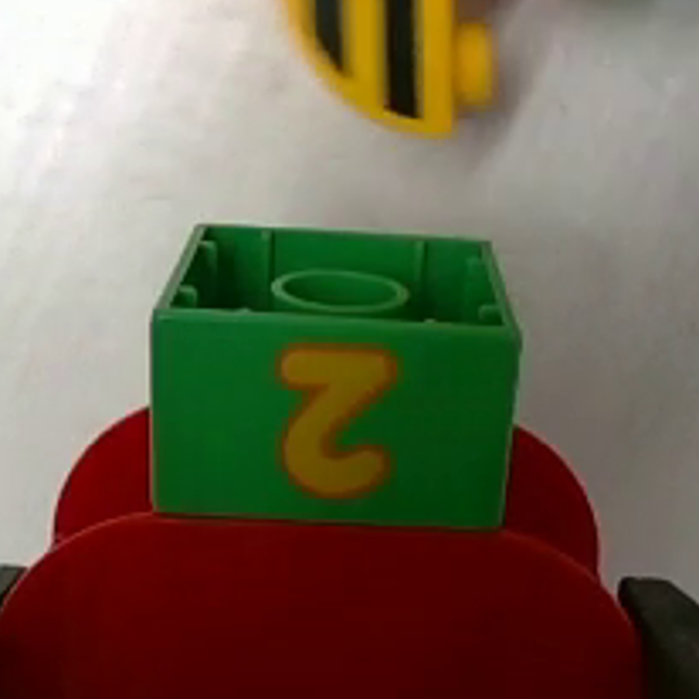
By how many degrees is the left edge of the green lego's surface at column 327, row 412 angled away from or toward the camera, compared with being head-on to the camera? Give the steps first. Normal (right, down, forward): x=0.01, y=0.35, z=-0.94
Result: 0 degrees
